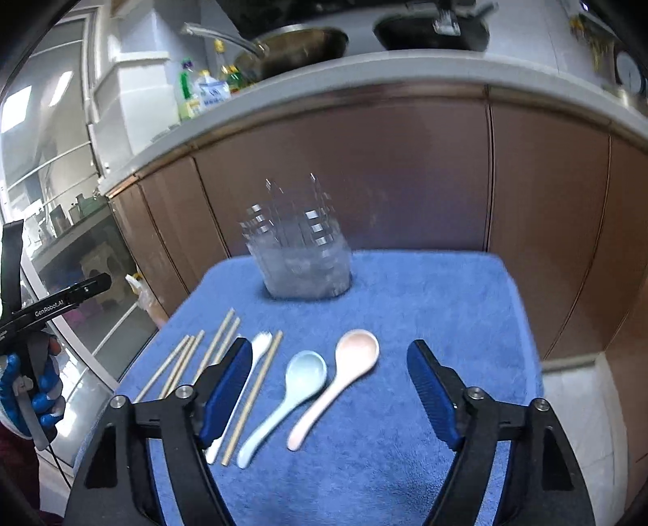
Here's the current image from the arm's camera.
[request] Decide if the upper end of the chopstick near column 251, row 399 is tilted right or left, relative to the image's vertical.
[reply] Right
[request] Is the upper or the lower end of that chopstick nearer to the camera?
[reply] Lower
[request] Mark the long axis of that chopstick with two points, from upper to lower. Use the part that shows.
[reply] column 281, row 331 and column 223, row 465
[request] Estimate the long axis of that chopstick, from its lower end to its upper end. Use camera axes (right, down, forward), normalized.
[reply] x=0.24, y=-0.58, z=0.78
